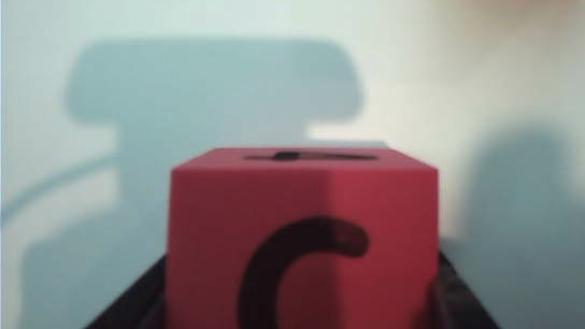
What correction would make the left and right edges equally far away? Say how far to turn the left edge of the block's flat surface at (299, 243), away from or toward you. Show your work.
Normal (right, down, forward): x=0.00, y=0.08, z=-1.00
Result: Turn it away from me by 1°.

